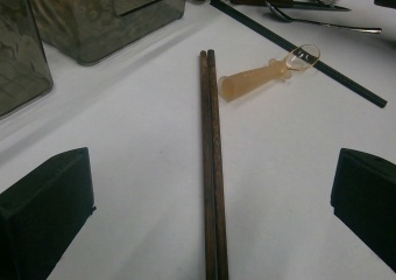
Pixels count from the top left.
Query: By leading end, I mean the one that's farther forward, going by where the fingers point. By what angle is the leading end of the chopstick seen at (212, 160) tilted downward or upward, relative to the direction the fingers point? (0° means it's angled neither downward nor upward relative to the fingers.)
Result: 32° up
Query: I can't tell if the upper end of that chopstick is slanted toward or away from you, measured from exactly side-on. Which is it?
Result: away
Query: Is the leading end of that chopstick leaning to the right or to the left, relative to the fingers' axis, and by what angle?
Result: 1° right
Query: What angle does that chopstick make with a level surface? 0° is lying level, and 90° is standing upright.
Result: 1°
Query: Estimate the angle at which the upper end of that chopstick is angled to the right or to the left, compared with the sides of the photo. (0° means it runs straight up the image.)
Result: 2° left
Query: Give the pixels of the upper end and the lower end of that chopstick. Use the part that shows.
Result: (207, 50) and (217, 279)
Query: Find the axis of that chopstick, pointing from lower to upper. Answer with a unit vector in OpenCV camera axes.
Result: x=0.00, y=-0.77, z=0.64
